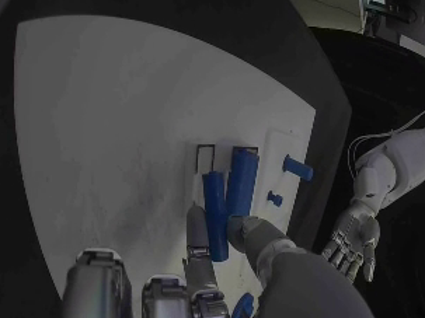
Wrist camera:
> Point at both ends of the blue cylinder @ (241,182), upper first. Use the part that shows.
(248,147) and (235,216)
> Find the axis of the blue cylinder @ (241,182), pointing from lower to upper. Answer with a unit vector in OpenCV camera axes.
(0.17, -0.98, -0.13)
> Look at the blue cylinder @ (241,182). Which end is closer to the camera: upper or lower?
the upper end
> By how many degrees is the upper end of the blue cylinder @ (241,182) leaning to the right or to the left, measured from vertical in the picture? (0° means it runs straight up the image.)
to the right by 10°
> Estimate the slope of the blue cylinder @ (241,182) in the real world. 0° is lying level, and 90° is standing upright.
1°
